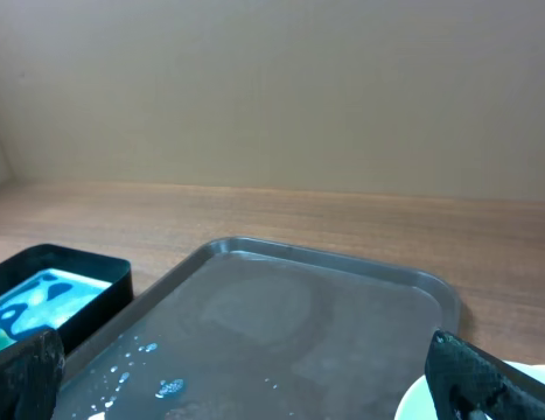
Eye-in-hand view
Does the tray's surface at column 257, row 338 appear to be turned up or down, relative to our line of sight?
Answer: Up
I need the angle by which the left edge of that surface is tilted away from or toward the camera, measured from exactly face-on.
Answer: Away by 9 degrees
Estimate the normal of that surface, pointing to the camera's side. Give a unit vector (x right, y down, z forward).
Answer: [-0.10, -0.90, -0.43]
